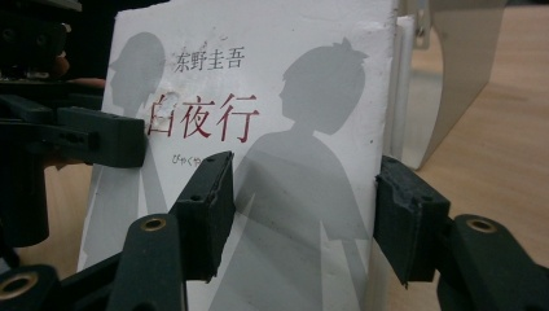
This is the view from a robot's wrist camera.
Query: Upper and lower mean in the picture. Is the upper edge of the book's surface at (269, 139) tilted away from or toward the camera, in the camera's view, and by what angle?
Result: 10° away from the camera
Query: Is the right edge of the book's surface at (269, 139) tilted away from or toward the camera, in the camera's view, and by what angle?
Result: 27° toward the camera
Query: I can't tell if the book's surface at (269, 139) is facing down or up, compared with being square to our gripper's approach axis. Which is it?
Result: up
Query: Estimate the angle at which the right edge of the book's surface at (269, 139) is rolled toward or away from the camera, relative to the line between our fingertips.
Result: 26° toward the camera
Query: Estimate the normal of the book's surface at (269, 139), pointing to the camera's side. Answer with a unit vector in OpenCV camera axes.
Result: (-0.43, -0.11, -0.90)
